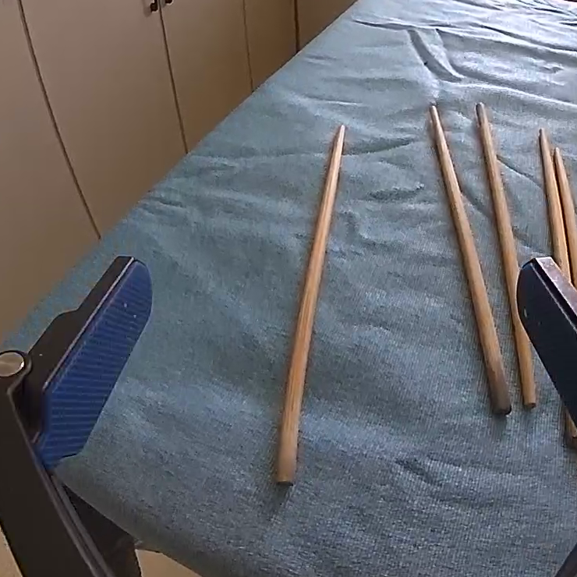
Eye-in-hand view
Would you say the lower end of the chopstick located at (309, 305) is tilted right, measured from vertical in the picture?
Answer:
No.
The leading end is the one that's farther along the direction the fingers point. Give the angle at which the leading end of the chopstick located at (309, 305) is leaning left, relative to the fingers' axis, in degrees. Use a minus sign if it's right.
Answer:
-6
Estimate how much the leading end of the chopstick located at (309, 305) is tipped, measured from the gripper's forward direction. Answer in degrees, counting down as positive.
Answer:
-17
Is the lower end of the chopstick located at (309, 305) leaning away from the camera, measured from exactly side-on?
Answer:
No.
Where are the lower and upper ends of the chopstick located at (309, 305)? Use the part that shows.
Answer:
(277, 482) and (340, 124)
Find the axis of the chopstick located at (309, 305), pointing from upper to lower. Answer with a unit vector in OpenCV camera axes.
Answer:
x=-0.17, y=0.78, z=-0.60
